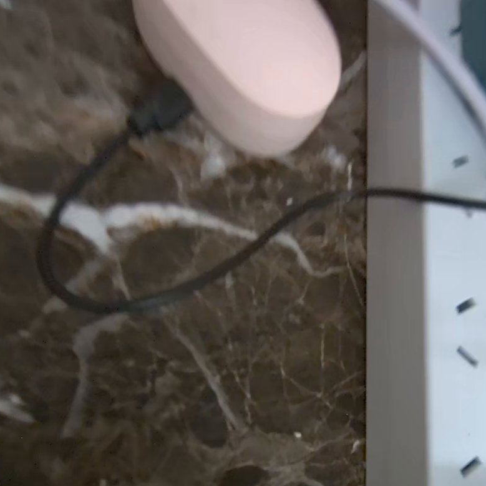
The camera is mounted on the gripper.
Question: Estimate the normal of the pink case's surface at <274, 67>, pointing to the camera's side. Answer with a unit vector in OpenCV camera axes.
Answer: (0.29, -0.33, -0.90)

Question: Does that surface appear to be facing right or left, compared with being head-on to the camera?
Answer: right

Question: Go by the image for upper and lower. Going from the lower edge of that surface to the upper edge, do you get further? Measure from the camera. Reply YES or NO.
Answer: YES

